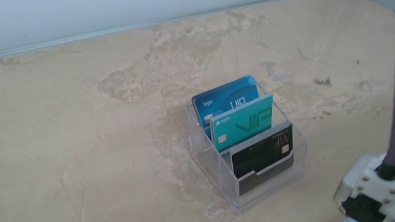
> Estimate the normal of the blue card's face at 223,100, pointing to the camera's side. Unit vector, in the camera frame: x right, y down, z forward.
x=0.46, y=-0.08, z=-0.88
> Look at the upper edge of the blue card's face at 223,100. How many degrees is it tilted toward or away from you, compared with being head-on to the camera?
7 deg away from me
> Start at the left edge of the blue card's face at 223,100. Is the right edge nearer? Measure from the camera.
No
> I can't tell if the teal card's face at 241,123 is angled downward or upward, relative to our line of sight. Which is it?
Downward
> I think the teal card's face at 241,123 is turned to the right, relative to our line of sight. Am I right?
Yes
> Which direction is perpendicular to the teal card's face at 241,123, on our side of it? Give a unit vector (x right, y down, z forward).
x=0.55, y=0.29, z=-0.79
